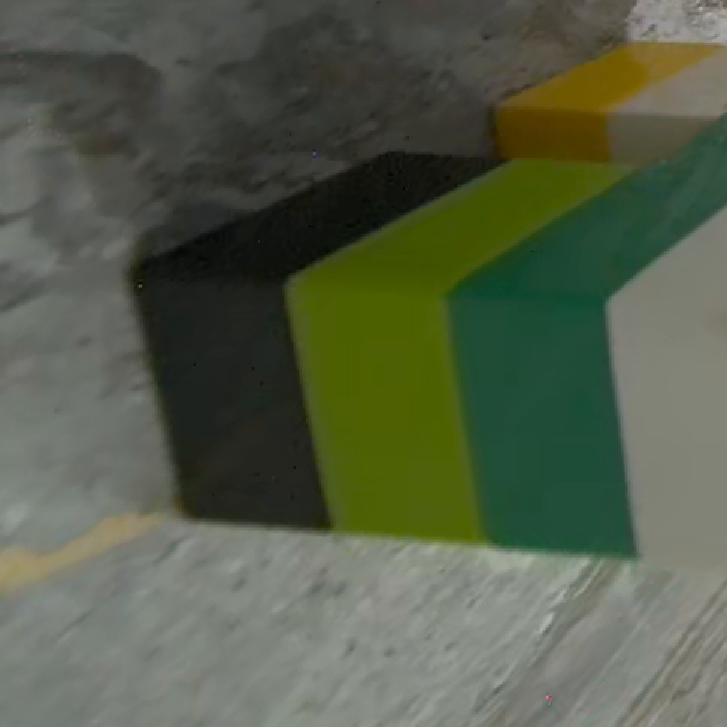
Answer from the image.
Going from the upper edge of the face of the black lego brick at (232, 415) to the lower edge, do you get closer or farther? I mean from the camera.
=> farther
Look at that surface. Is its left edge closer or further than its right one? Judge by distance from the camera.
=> further
